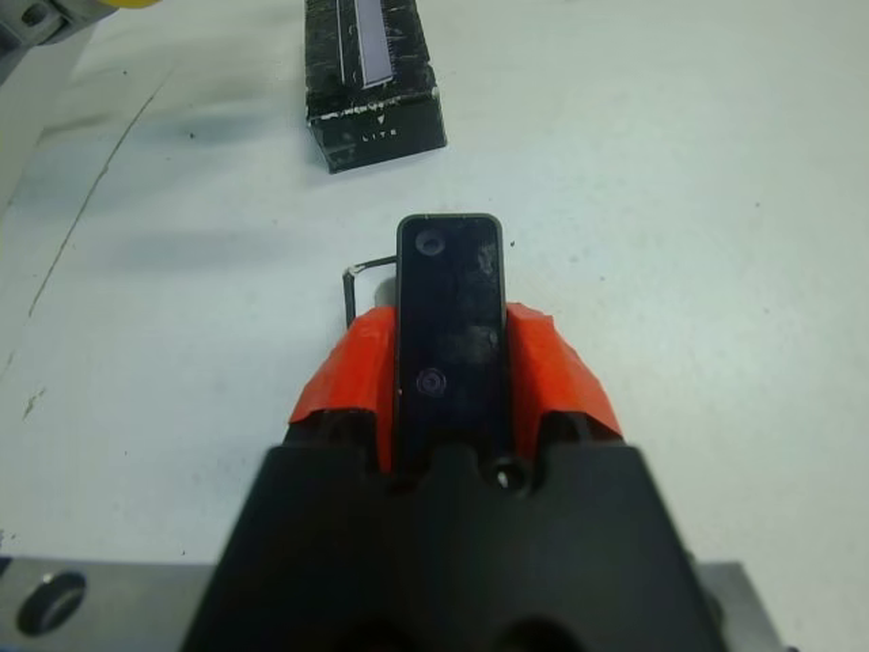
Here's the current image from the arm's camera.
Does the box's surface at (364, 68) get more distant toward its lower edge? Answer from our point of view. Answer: nope
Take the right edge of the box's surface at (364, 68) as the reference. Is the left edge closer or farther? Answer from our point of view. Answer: farther
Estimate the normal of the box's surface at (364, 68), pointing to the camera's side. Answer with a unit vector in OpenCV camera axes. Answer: (-0.17, -0.43, -0.89)
